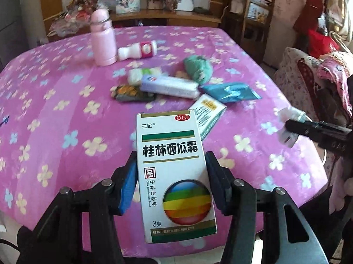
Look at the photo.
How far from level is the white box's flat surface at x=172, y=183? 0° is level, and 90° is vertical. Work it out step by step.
Normal (right, down, forward): x=0.07, y=-0.45, z=-0.89
Up: x=0.09, y=-0.57, z=-0.82
Result: 8°

